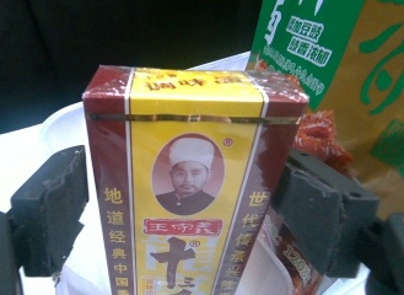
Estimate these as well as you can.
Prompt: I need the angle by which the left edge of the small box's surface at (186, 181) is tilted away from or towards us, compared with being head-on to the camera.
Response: 7° towards

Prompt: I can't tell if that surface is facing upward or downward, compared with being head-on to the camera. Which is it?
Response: down

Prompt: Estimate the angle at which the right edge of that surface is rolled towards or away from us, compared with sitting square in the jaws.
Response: 0°

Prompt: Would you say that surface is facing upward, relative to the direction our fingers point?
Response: no

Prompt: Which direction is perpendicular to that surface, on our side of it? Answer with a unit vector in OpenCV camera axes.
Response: [0.15, 0.55, -0.82]

